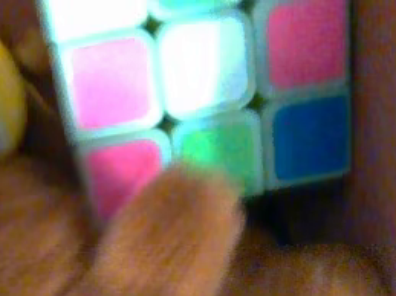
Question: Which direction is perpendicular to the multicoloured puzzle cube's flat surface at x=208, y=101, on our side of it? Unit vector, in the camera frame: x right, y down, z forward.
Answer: (0.20, 0.12, -0.97)

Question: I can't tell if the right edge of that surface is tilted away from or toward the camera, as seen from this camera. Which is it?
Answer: Away from the camera.

